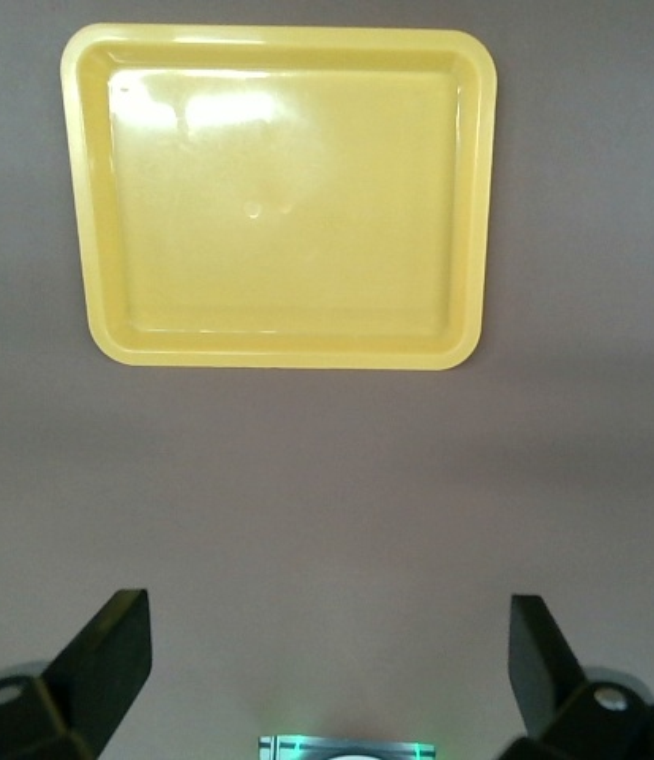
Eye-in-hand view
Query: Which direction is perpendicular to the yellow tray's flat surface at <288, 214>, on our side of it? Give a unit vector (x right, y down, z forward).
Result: [-0.07, 0.27, -0.96]
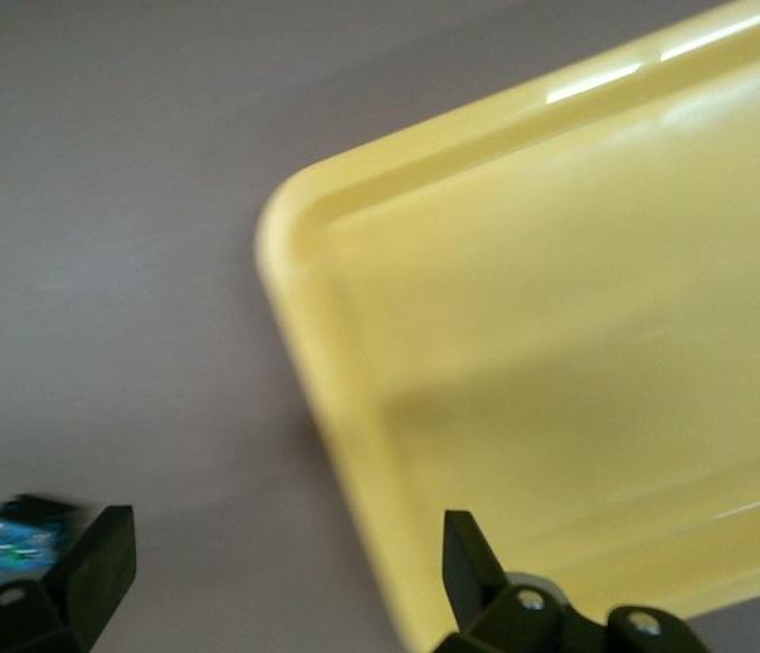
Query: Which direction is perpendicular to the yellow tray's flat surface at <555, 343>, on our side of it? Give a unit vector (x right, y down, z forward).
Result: [0.09, 0.12, -0.99]
